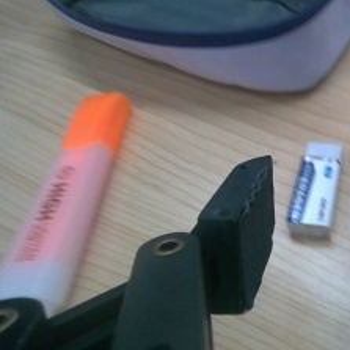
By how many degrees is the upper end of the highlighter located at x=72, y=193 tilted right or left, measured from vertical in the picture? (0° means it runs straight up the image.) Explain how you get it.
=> Ends: upper x=112, y=90; lower x=24, y=314
Result: Right by 22 degrees.
